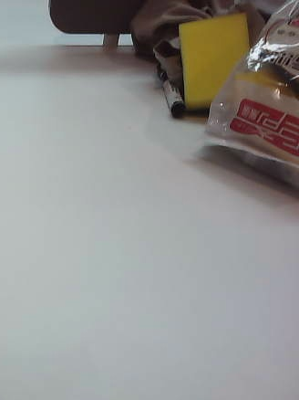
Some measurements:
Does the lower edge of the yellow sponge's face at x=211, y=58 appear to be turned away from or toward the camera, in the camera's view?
toward
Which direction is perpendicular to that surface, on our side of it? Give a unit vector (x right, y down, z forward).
[-0.05, -0.21, -0.98]
